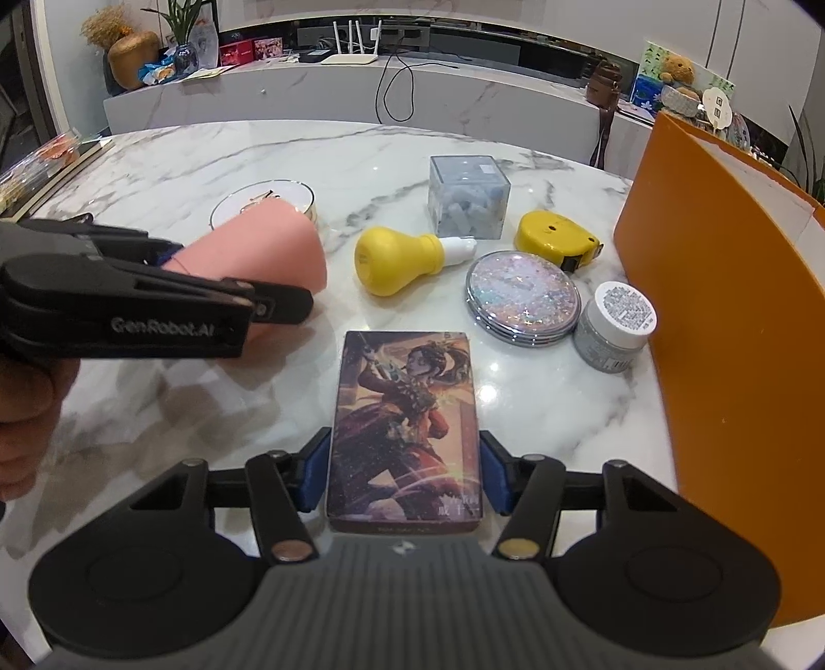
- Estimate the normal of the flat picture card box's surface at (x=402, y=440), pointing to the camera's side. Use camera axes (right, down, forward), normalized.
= x=0.02, y=-0.65, z=-0.76
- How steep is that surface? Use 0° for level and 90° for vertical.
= 2°
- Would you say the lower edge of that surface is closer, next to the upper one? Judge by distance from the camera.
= yes
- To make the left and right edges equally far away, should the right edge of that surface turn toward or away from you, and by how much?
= 0°
